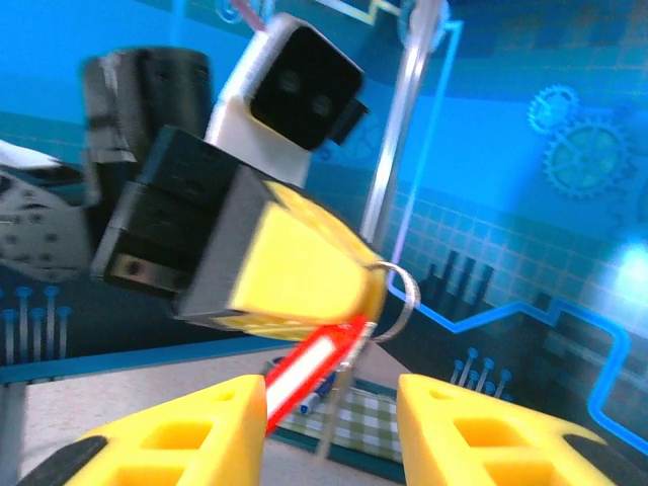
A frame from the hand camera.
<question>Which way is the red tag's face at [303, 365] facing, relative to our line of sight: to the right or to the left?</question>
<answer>Left</answer>
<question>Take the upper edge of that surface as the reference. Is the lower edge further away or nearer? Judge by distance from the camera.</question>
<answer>Nearer</answer>
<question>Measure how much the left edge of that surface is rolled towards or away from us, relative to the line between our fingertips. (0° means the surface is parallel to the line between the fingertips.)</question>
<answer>Away by 31°</answer>
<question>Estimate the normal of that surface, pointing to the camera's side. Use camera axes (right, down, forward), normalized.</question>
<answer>(-0.53, -0.73, -0.43)</answer>
